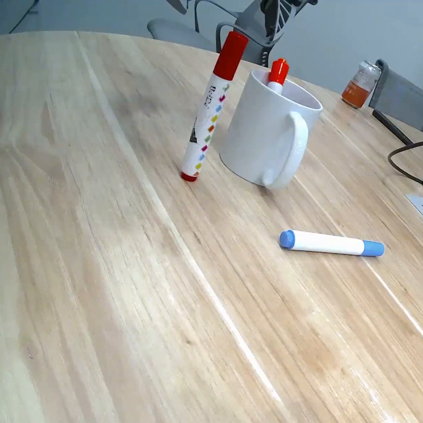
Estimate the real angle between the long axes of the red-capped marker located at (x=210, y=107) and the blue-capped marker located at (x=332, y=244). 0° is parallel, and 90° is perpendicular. 88°
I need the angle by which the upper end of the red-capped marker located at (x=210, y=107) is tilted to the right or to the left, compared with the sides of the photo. 20° to the right
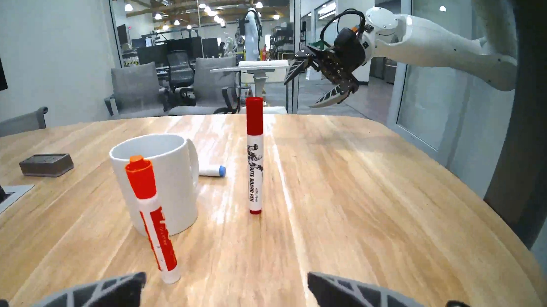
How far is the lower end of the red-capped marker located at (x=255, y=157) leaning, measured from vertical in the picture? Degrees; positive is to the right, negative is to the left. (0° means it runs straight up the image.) 0
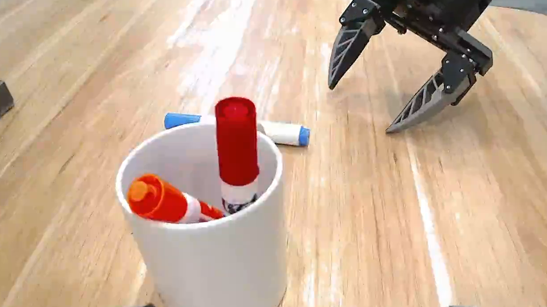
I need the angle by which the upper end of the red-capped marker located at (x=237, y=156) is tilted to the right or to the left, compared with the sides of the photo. 4° to the left
